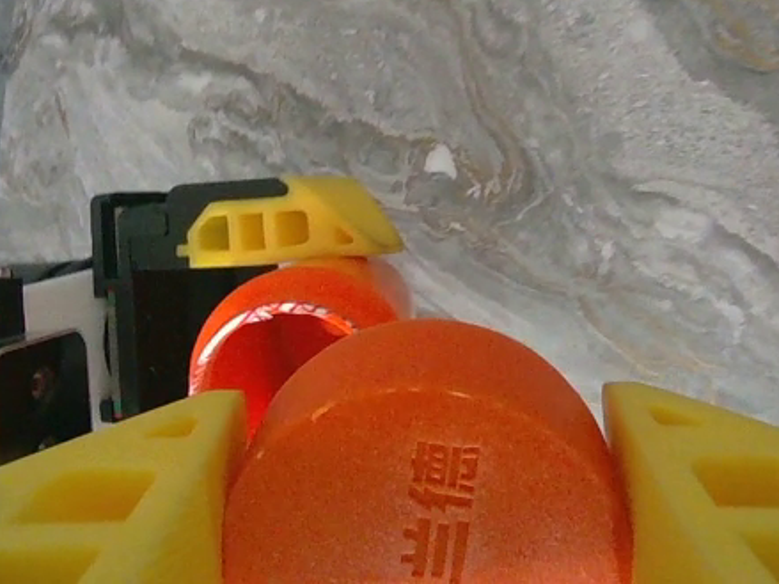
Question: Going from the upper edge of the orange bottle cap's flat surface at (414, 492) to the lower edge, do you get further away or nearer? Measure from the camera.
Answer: further away

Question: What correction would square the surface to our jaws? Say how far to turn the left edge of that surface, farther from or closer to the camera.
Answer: turn it closer to the camera by 3°

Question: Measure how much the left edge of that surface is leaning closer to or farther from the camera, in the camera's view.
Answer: farther by 4°

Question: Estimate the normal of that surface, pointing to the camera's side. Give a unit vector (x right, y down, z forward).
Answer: (-0.09, 0.33, -0.94)

